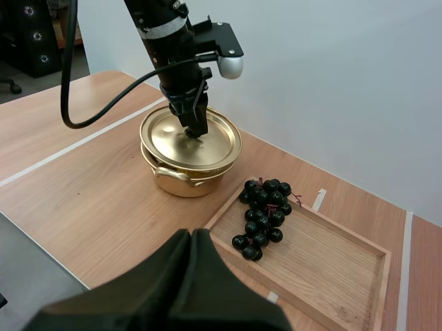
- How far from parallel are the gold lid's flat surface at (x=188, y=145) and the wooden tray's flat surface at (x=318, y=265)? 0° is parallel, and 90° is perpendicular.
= 8 degrees
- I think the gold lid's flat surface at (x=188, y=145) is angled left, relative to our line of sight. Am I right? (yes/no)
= No
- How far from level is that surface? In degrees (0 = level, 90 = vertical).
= 8 degrees
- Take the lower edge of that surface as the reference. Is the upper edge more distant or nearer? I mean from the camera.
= More distant
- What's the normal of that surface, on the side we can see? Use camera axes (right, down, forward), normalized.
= x=0.28, y=-0.70, z=-0.66
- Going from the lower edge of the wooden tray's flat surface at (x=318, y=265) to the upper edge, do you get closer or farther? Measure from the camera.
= Farther
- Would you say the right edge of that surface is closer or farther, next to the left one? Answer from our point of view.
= Farther
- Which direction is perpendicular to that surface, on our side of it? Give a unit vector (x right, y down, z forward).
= x=0.15, y=-0.73, z=-0.67
